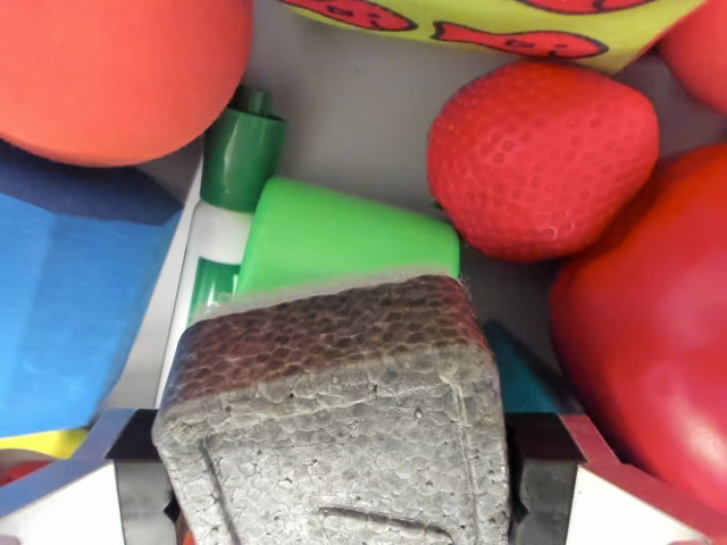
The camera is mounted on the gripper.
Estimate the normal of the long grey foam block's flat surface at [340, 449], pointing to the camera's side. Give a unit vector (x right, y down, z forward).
[0.02, 0.40, -0.92]

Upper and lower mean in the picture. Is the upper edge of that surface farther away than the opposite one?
nope

